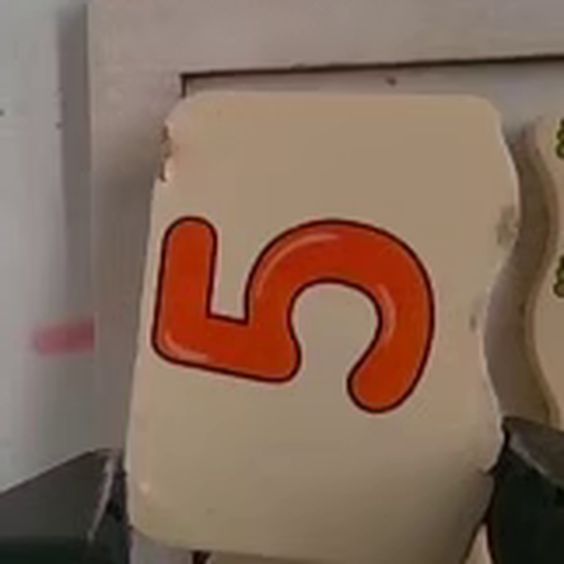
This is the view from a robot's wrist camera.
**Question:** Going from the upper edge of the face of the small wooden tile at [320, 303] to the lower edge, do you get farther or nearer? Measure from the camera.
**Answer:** Nearer.

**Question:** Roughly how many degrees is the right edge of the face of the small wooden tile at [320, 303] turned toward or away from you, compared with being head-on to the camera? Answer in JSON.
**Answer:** {"direction": "toward", "degrees": 3}

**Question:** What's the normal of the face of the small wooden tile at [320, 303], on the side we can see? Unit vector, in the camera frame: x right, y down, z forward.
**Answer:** (-0.09, -0.25, -0.96)

